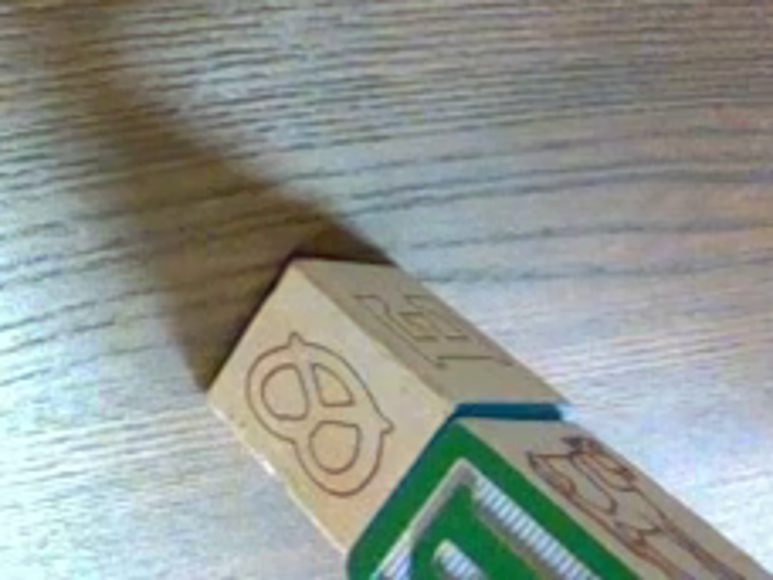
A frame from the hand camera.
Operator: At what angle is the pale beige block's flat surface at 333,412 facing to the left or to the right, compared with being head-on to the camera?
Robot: 35 deg left
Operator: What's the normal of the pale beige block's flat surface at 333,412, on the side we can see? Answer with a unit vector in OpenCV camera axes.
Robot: [-0.54, -0.04, -0.84]
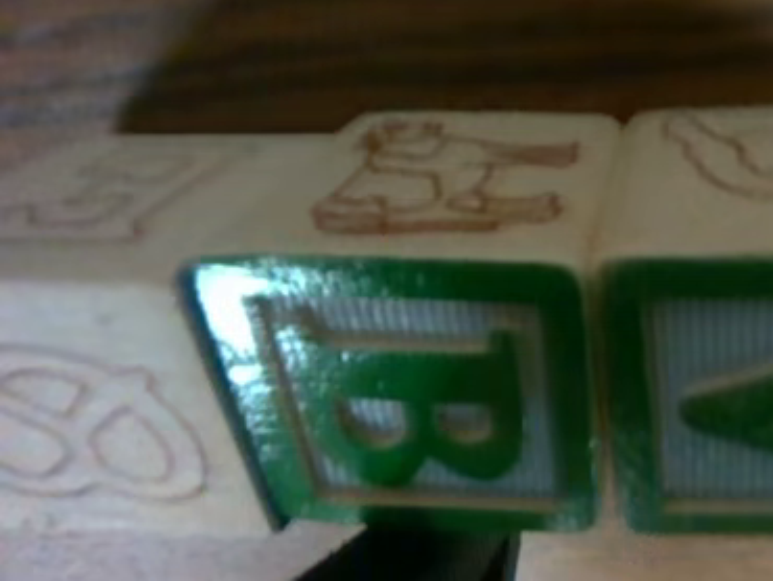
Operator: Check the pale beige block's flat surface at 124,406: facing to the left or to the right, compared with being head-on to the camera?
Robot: left
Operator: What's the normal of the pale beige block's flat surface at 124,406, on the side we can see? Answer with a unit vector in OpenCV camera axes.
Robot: [-0.43, 0.53, -0.73]
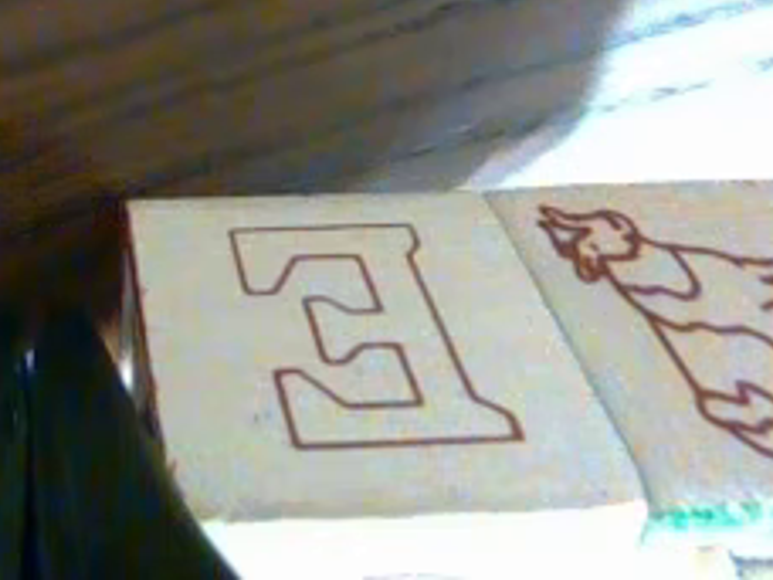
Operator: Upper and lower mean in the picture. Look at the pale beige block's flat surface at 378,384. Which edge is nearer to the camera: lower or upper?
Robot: lower
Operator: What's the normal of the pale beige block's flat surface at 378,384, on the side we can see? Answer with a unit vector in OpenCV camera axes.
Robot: [0.17, -0.66, -0.73]
